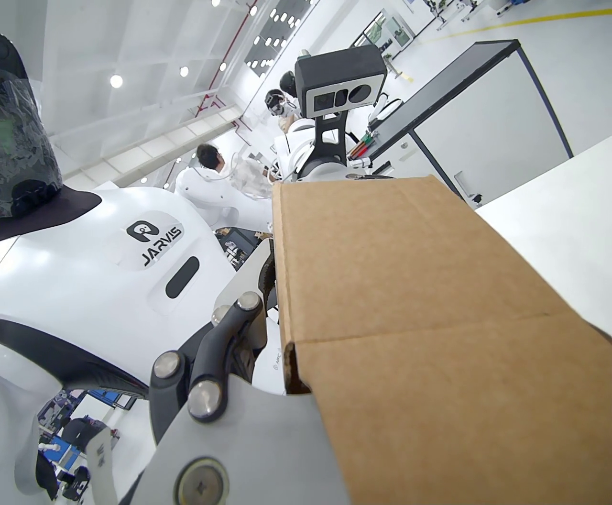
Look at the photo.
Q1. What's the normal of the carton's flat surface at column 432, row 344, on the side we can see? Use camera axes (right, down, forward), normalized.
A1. x=-0.04, y=-0.64, z=-0.76

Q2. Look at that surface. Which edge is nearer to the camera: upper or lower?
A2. lower

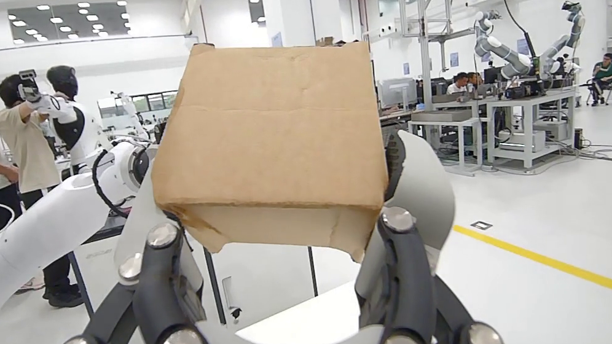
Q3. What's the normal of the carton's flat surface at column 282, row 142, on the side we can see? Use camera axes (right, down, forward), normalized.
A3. x=-0.01, y=-0.43, z=-0.90

